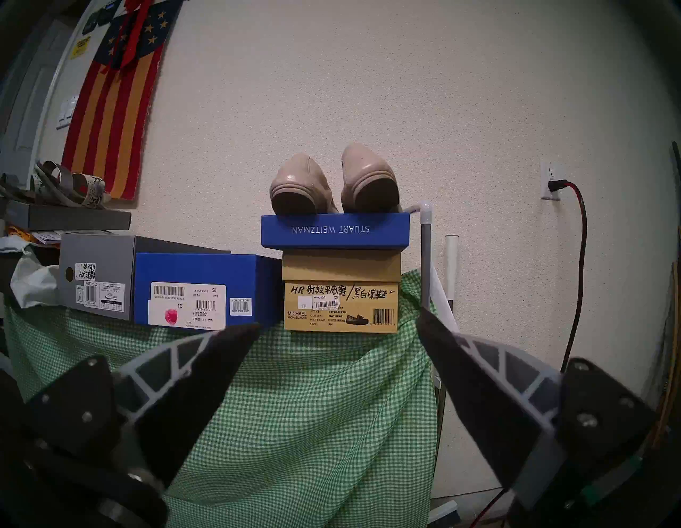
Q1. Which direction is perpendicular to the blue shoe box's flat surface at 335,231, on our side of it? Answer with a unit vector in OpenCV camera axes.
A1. x=-0.15, y=0.12, z=-0.98

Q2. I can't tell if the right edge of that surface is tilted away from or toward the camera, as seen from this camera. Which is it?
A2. Toward

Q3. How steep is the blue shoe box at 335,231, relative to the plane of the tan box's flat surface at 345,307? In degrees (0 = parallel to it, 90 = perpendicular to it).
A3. 6°

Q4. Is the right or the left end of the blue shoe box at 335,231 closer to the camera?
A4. Right

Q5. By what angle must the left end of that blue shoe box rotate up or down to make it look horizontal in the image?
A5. Turn it 1° up

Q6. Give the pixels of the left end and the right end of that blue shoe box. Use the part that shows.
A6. 261,233 and 409,231

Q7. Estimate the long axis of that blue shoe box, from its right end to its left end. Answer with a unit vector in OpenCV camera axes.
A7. x=-0.99, y=-0.01, z=0.14

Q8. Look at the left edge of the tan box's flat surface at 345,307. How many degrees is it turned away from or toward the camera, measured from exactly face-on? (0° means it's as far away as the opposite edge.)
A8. 1° away

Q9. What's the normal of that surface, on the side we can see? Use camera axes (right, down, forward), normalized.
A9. x=-0.04, y=0.01, z=-1.00

